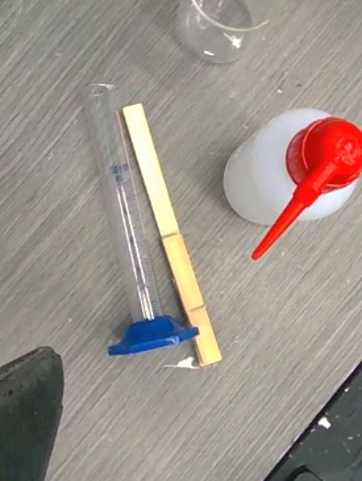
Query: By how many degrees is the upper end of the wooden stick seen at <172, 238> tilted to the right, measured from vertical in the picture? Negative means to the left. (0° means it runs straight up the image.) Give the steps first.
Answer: Ends: upper <129, 106>; lower <212, 362>
Result: -18
